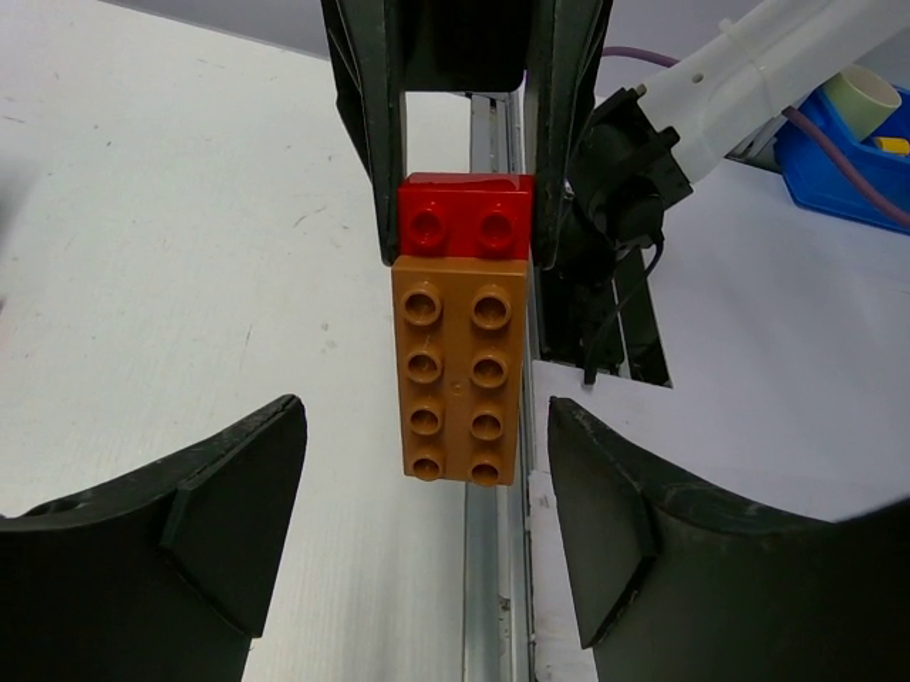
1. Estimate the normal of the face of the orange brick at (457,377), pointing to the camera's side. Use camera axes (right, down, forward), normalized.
(-0.17, 0.43, -0.89)
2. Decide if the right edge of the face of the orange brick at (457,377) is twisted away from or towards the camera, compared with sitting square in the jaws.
towards
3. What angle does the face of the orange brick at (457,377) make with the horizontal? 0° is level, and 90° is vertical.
65 degrees
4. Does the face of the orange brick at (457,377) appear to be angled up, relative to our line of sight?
no
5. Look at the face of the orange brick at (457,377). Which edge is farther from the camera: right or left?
left
